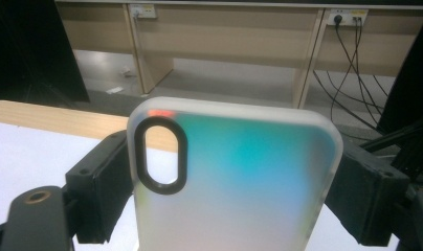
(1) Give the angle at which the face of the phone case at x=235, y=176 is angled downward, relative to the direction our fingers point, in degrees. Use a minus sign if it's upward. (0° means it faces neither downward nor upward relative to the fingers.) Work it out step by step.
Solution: Normal (right, down, forward): x=-0.03, y=0.42, z=-0.91
Fingers: x=-0.05, y=-0.31, z=0.95
Result: 7
